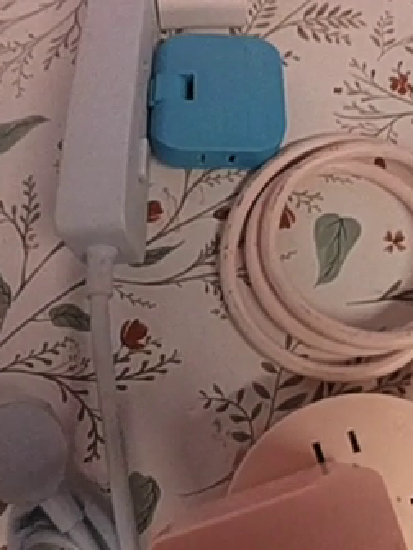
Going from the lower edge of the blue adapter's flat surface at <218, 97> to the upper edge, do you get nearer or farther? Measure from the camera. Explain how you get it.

Normal (right, down, forward): (0.02, -0.32, -0.95)
Result: Farther.

